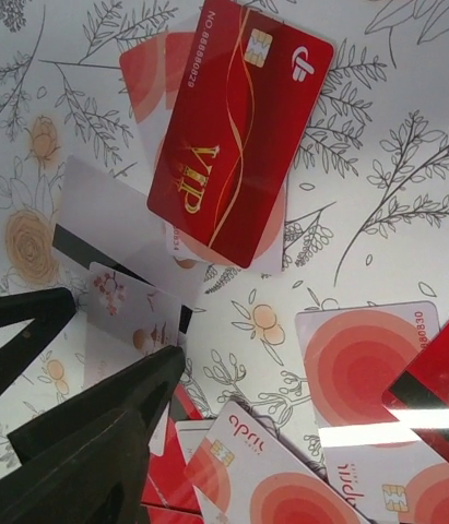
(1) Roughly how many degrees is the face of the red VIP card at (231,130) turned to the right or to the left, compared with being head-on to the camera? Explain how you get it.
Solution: Normal (right, down, forward): (-0.57, 0.19, -0.80)
Result: left by 34°
